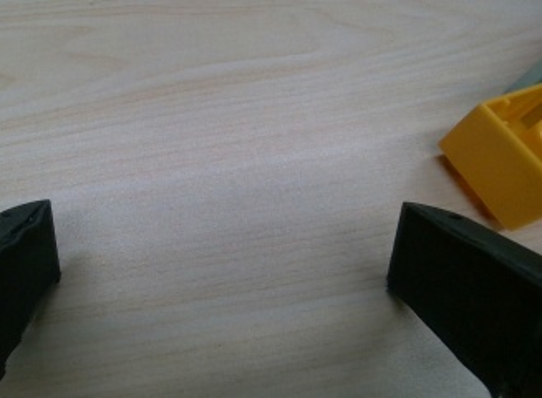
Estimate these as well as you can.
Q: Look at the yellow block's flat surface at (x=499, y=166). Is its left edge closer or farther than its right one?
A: farther
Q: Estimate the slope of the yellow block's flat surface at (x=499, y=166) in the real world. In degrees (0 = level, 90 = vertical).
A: 85 deg
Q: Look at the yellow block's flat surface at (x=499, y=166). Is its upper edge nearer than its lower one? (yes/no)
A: yes
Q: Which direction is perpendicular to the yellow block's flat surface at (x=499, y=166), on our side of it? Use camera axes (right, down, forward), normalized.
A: [-0.87, 0.26, -0.41]
